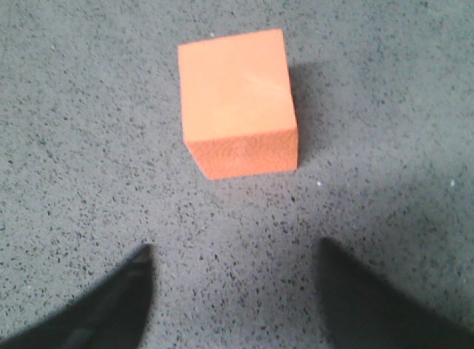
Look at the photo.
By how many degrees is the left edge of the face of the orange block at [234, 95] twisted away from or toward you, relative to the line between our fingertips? Away by 6 deg
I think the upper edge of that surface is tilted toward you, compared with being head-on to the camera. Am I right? No
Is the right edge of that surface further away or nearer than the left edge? Nearer
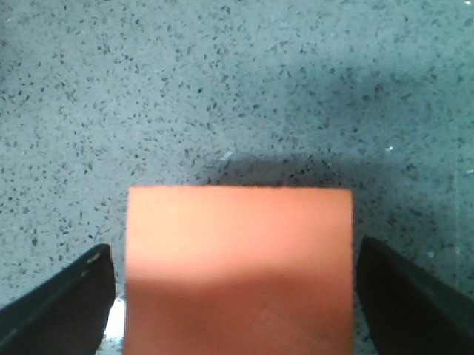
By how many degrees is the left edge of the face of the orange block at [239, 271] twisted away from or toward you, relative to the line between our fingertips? Away by 4 deg
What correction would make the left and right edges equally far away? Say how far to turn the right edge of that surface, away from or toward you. Turn it away from me by 5 deg
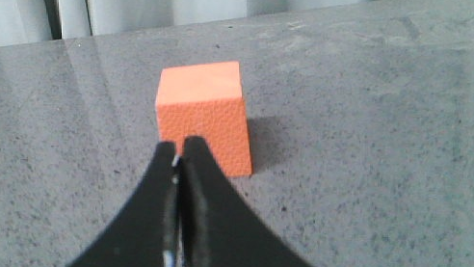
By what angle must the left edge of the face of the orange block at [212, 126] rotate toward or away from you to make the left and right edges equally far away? 0 deg
